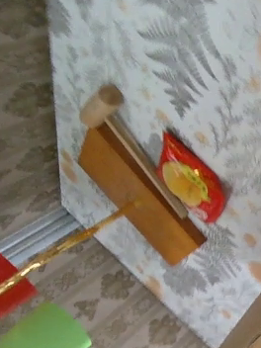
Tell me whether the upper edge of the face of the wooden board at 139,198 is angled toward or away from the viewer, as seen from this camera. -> toward
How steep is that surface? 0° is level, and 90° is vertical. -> 1 degree
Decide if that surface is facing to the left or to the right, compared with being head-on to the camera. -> left
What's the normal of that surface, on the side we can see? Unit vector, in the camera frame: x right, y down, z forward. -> (-0.75, 0.49, -0.44)
